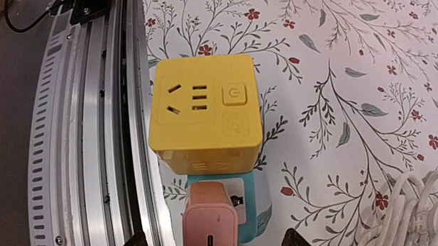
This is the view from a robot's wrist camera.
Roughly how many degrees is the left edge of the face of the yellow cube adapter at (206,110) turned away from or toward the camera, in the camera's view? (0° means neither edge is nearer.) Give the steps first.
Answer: Normal (right, down, forward): [-0.05, -0.40, -0.92]
Result: 6° away from the camera
